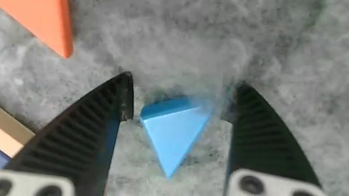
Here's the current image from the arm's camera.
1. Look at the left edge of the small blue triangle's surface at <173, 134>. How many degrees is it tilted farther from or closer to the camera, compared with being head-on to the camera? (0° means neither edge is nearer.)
0 deg
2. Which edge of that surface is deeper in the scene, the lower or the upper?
lower
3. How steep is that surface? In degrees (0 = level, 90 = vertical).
2 deg
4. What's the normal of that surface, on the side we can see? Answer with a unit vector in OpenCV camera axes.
x=0.01, y=0.53, z=-0.85
